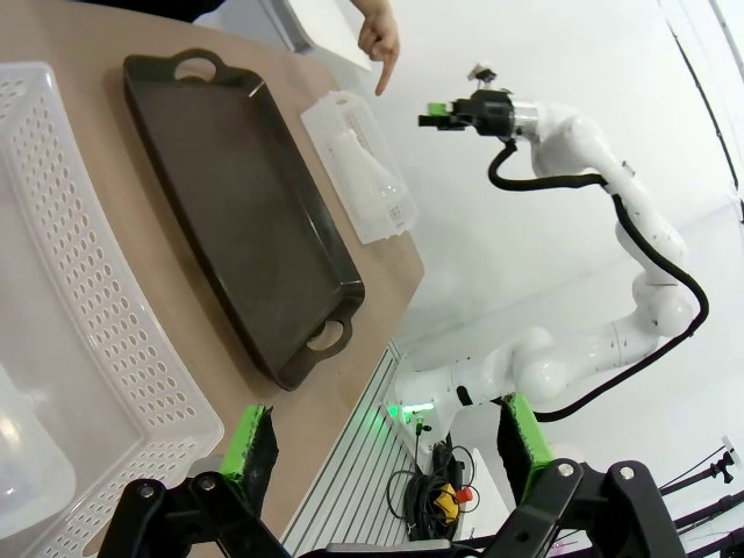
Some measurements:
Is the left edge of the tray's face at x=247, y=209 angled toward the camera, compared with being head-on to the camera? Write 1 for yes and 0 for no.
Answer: 1
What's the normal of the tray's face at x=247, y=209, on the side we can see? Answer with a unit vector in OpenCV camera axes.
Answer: (0.87, -0.31, -0.39)
